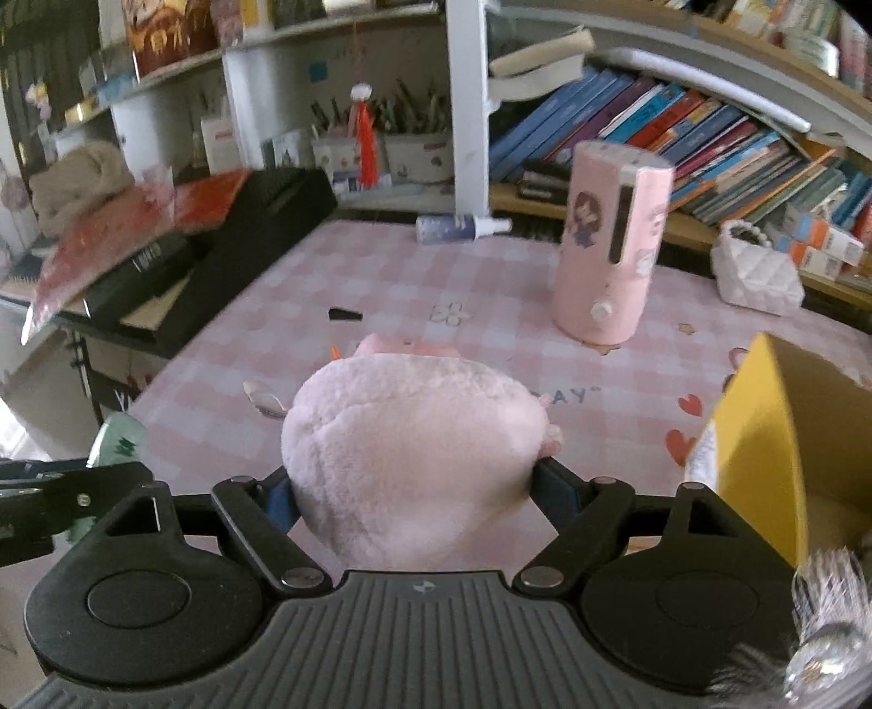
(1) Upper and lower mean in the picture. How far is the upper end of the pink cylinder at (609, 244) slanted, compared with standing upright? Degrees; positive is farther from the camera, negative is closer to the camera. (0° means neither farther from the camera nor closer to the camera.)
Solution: 1
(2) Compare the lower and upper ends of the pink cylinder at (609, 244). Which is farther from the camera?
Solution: lower
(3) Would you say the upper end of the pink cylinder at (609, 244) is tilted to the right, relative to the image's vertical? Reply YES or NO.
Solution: YES
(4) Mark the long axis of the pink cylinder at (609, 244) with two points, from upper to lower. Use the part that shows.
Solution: (622, 145) and (589, 343)
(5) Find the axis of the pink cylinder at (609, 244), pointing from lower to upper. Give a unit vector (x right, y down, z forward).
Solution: [-0.04, -0.76, -0.64]
